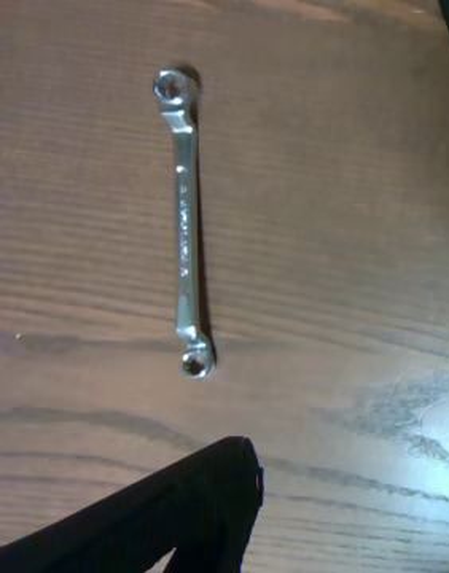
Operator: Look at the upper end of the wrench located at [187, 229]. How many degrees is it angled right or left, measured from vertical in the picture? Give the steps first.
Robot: Ends: upper [181, 70]; lower [193, 379]
Result: 2° left
